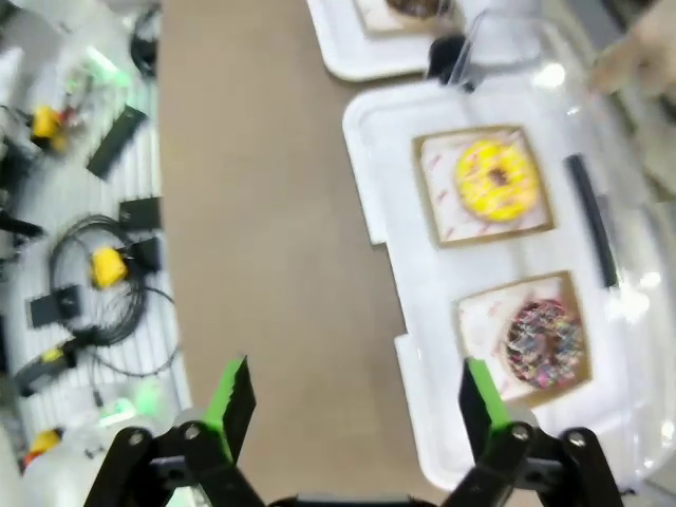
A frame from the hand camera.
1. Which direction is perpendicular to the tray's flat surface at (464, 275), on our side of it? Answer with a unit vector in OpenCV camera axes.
x=-0.06, y=-0.17, z=-0.98
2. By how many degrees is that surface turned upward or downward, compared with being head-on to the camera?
upward by 7 degrees
